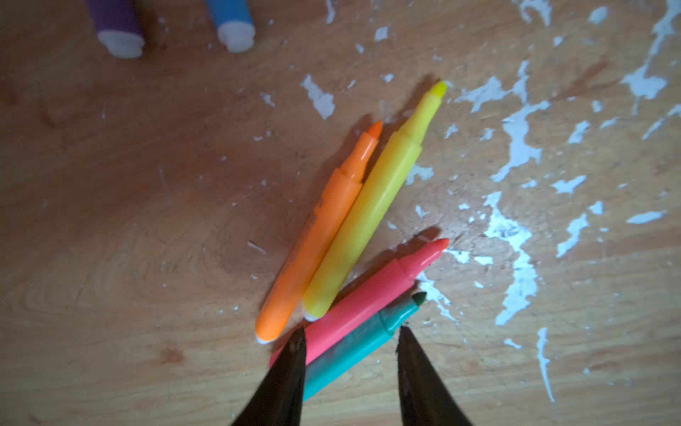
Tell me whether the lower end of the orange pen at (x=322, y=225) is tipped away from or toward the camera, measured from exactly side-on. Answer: away
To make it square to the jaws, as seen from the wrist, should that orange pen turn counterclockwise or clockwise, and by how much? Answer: turn it counterclockwise by 30 deg
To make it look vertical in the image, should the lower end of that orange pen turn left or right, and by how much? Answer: turn it right by 28 deg
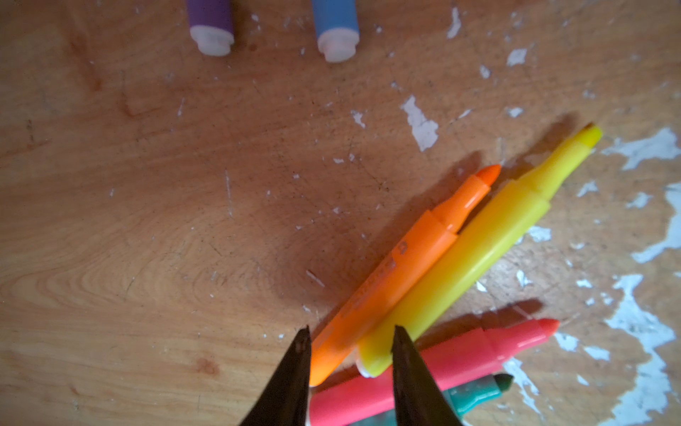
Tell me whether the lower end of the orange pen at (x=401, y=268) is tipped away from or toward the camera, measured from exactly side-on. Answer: away
